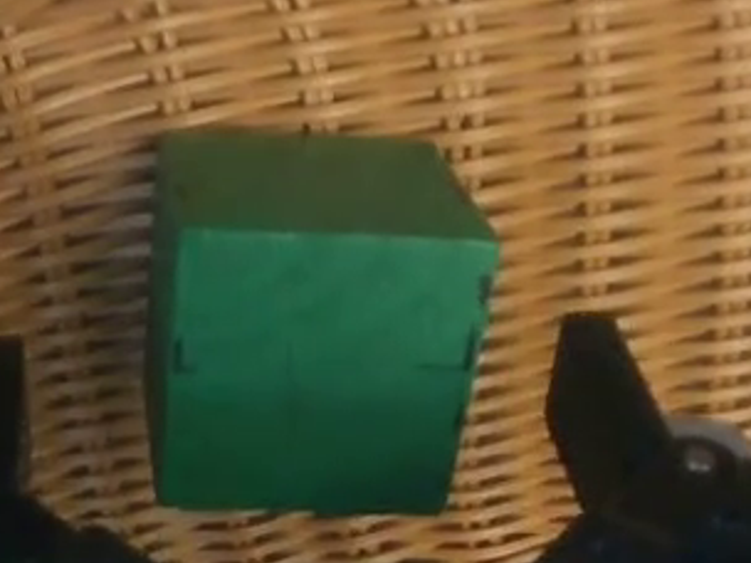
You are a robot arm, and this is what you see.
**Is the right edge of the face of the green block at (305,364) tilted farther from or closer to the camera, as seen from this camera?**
farther

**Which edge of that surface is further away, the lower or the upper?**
the lower edge

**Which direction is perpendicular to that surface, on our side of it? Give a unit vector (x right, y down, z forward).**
[0.18, 0.39, -0.90]

